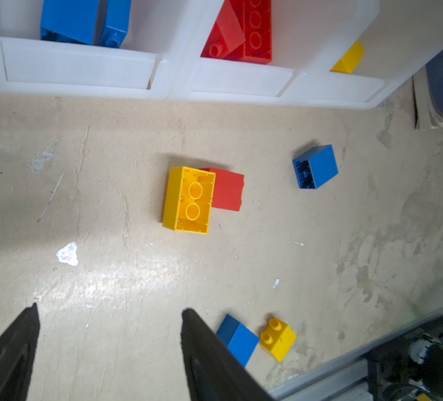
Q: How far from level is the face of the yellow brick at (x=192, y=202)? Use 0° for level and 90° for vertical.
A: 6 deg.
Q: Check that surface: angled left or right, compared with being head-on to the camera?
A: Right.
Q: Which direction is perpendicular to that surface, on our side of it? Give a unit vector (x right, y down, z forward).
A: (0.61, 0.01, -0.79)
